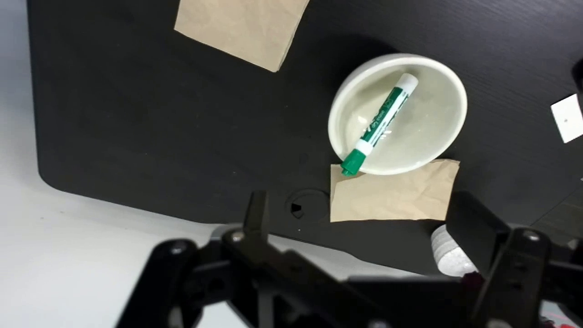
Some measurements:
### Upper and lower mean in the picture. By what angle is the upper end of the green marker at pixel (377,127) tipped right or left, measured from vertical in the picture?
right by 34 degrees

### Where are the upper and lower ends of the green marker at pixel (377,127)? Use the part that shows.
(412,75) and (345,175)

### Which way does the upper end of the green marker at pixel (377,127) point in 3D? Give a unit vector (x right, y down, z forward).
[0.56, -0.83, 0.01]

